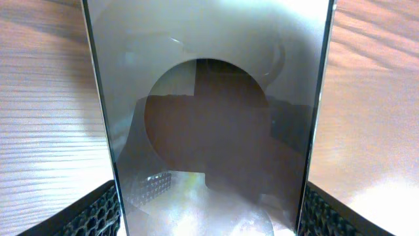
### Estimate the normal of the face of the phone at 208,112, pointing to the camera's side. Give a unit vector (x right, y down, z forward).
[-0.02, 0.30, -0.95]

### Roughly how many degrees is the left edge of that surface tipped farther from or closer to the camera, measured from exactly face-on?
farther from the camera by 1°

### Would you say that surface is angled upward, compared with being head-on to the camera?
no

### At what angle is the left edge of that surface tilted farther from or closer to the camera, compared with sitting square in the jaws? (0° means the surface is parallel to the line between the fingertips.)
0°

